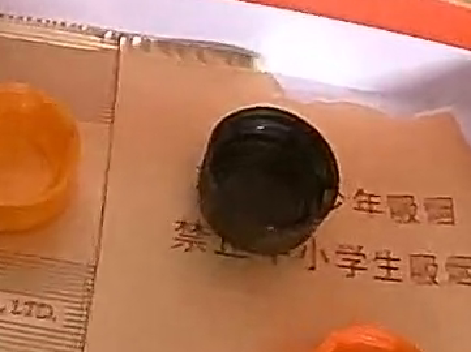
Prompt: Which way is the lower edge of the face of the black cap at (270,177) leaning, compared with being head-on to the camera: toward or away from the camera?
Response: Toward the camera

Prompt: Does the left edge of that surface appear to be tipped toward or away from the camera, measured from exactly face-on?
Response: Toward the camera

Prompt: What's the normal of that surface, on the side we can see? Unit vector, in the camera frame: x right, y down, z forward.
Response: (0.22, -0.46, -0.86)

